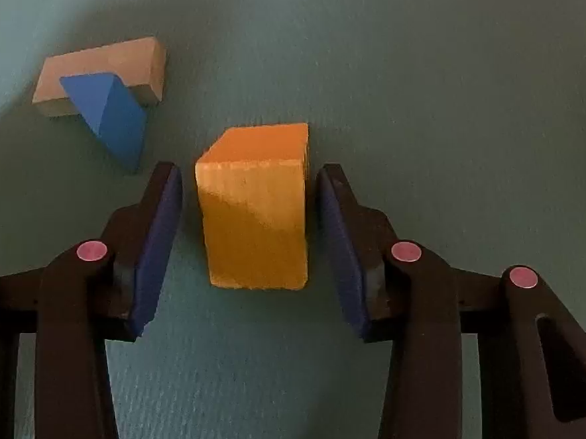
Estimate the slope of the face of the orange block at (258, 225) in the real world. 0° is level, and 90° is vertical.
42°

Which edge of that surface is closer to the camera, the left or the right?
Right

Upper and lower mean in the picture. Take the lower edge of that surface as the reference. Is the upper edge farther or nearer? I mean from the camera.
Nearer

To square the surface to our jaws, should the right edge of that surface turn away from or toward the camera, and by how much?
Turn it away from the camera by 12°

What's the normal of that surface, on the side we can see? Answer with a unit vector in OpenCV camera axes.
x=-0.09, y=0.39, z=-0.92

